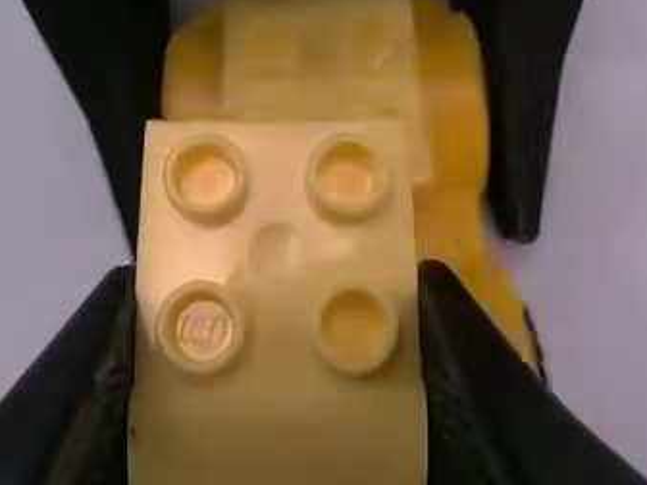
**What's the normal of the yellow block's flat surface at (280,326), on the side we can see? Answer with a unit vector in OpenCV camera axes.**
x=0.05, y=-0.06, z=-1.00

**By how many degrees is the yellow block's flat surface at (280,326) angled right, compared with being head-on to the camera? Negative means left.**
0

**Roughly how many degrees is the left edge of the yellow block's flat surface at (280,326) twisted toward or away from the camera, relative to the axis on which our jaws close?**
0°

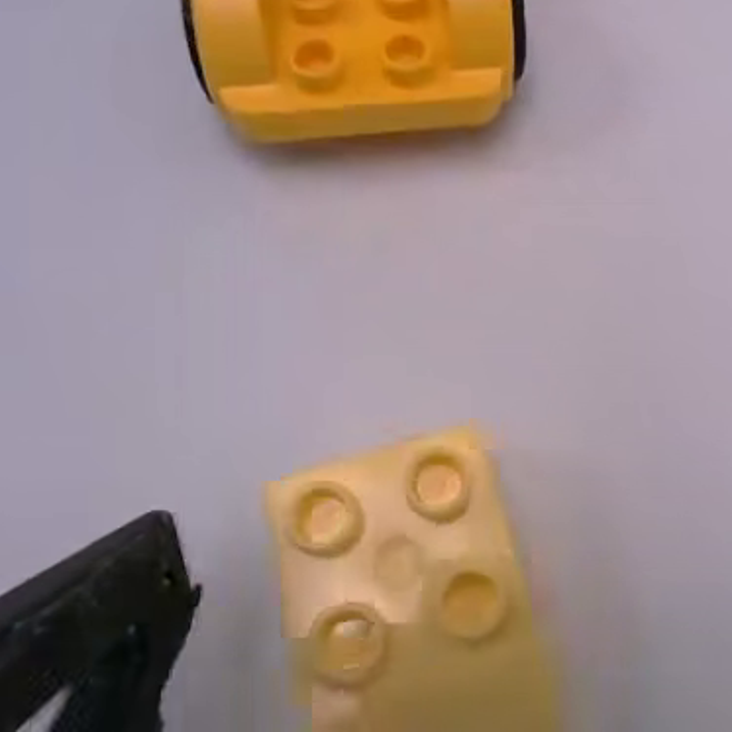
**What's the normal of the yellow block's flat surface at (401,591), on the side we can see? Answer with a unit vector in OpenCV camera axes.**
x=-0.06, y=-0.26, z=-0.96

